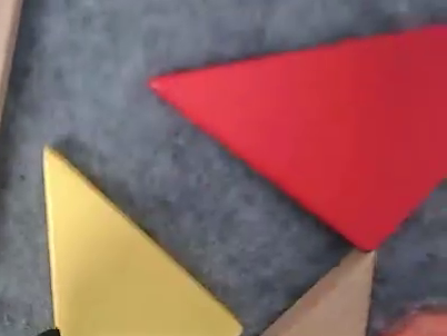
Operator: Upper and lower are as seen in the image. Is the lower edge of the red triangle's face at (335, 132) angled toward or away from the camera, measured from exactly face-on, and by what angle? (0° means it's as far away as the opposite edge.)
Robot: Away from the camera by 7 degrees.
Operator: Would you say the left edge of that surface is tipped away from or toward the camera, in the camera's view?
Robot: Toward the camera.
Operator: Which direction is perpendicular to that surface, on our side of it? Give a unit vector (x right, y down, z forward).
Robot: [0.25, 0.15, -0.96]
